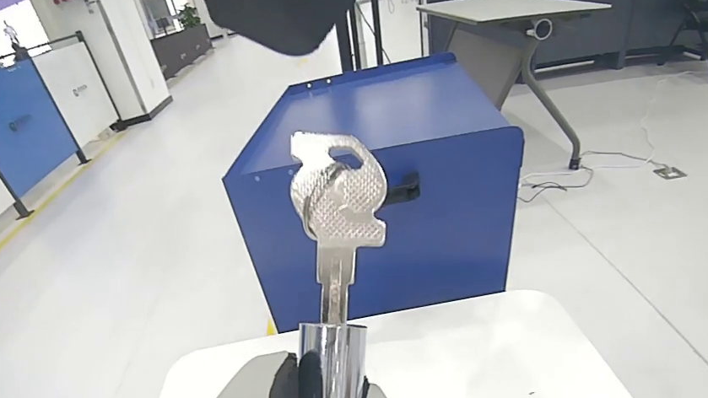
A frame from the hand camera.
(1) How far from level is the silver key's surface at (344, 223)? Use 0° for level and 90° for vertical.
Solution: 62 degrees
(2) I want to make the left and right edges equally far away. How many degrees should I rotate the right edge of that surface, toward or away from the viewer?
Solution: turn it 6 degrees toward the viewer
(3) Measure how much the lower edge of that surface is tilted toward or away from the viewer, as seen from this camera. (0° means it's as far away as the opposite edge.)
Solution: 7 degrees toward the viewer
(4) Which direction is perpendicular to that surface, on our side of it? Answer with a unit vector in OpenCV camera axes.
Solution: (0.13, -0.17, -0.98)
